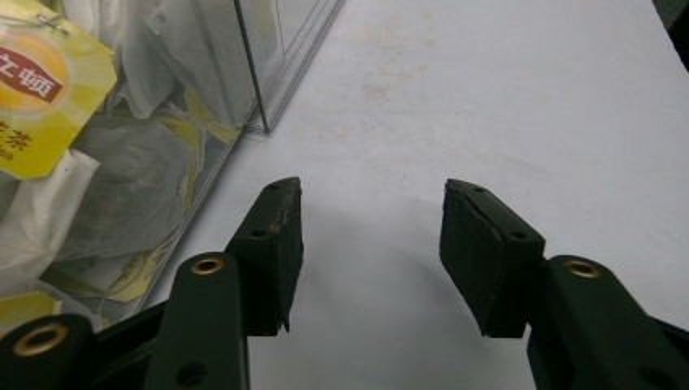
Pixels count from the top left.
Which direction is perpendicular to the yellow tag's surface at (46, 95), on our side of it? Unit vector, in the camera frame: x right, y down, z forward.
[0.32, 0.07, -0.95]
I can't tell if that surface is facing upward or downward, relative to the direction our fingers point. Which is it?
Up.
